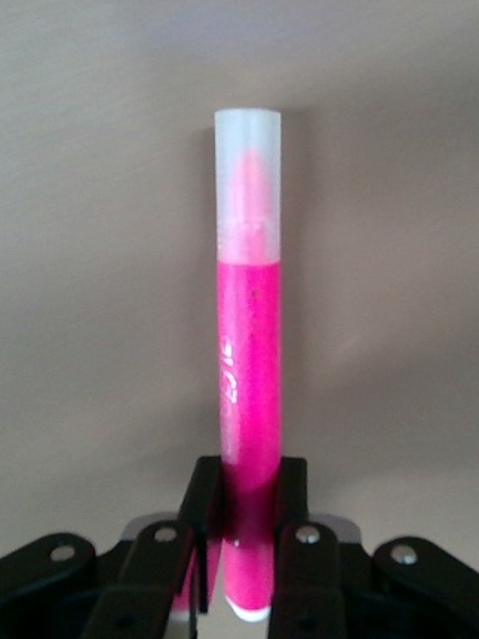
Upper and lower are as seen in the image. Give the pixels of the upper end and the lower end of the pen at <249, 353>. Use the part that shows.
<250, 110> and <249, 620>

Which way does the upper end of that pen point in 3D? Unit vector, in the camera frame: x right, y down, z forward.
x=0.00, y=-0.98, z=-0.20

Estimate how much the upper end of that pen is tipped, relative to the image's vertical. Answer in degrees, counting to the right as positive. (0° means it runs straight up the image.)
0

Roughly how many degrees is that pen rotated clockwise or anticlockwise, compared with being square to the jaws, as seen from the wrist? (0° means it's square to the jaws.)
Clockwise by 1°

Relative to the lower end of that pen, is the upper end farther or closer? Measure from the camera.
Closer

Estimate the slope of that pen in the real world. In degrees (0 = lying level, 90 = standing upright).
9°

